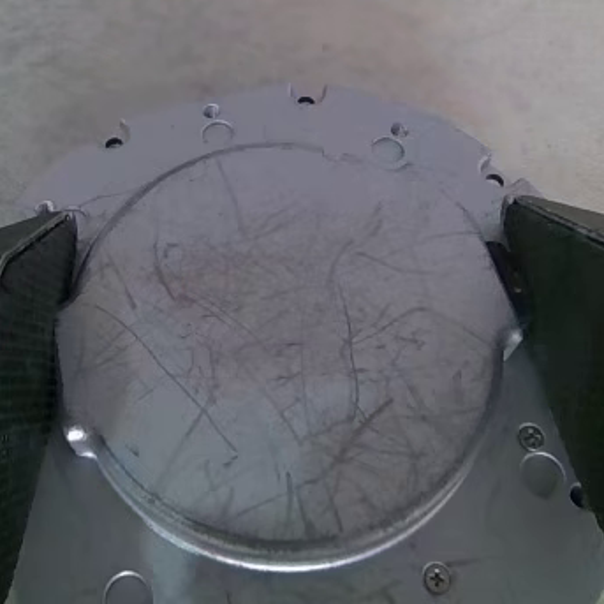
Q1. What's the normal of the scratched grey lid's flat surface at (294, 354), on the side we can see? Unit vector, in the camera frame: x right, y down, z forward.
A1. [0.07, -0.46, -0.89]

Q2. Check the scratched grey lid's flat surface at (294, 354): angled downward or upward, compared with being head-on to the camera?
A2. Up.

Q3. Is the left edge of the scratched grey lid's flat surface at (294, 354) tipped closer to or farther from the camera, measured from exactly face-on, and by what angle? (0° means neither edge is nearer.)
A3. 4° closer.

